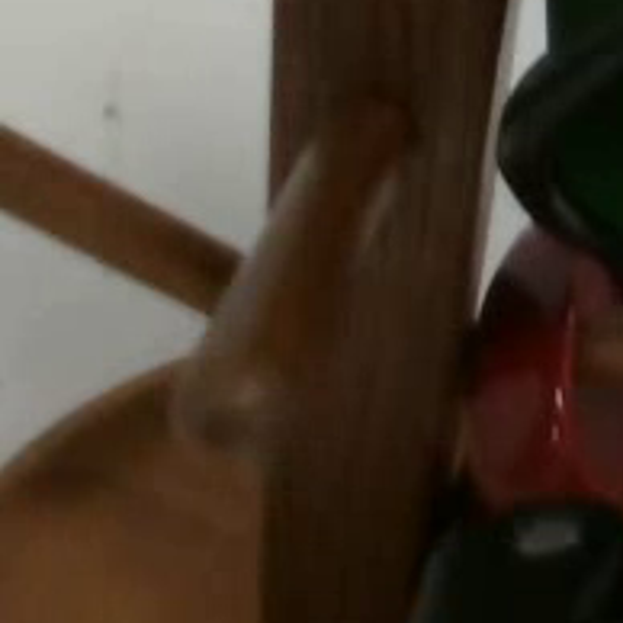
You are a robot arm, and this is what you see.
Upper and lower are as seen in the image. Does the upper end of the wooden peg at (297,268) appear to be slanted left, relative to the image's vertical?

nope

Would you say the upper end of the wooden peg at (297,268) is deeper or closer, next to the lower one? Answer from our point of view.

deeper

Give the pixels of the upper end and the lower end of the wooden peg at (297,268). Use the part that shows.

(381,103) and (209,442)

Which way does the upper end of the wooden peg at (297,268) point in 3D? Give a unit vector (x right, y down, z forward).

(0.19, -0.45, 0.87)

